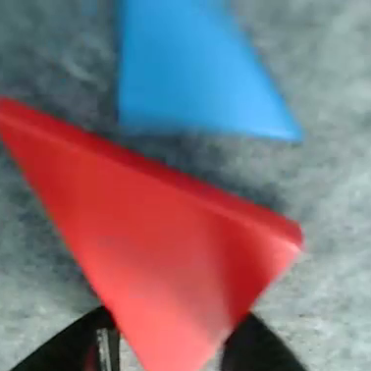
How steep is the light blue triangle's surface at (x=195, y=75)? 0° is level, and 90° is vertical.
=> 1°
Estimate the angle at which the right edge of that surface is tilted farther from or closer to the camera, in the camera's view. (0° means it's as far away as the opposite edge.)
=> 0°
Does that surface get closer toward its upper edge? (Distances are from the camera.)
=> yes
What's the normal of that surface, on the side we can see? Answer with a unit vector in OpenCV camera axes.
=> [-0.02, 0.46, -0.89]
